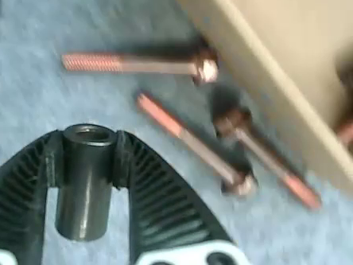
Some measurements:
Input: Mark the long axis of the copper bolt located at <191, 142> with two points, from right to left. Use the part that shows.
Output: <251, 194> and <139, 96>
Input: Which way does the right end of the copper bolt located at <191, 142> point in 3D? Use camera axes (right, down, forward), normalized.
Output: (0.73, 0.63, 0.26)
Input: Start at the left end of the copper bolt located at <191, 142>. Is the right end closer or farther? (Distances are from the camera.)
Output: Farther.
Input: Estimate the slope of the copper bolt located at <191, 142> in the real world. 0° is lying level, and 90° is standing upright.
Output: 3 degrees.
